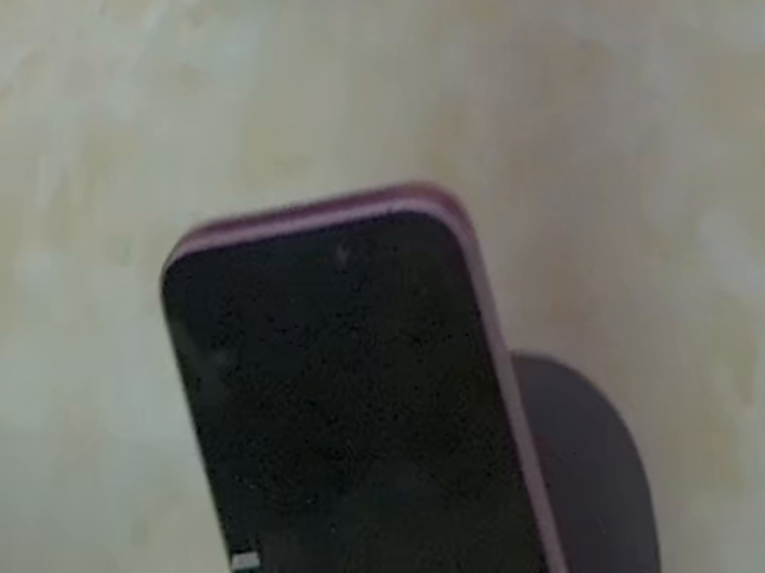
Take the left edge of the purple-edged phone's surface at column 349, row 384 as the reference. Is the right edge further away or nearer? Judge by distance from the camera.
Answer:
Nearer.
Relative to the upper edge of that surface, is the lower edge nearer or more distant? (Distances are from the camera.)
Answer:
More distant.
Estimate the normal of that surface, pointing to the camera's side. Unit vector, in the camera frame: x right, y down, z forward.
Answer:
[-0.20, 0.58, -0.79]
